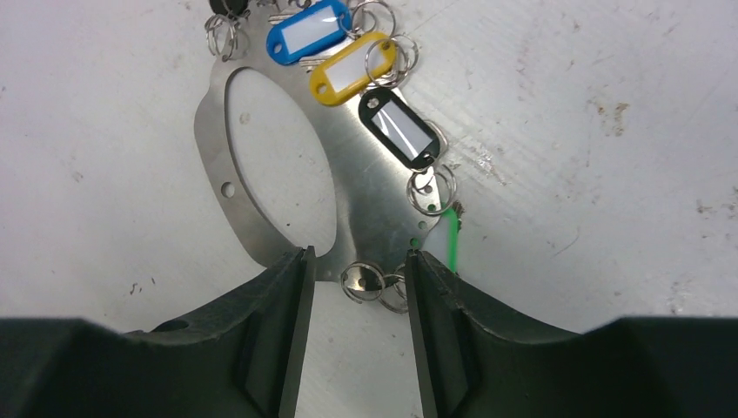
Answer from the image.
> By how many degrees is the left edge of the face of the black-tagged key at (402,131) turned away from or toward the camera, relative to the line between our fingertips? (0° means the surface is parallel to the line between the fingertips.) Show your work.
Normal (right, down, forward): (-0.23, 0.08, -0.97)
Line between the fingertips: (1.00, 0.00, 0.01)
Result: away by 14 deg
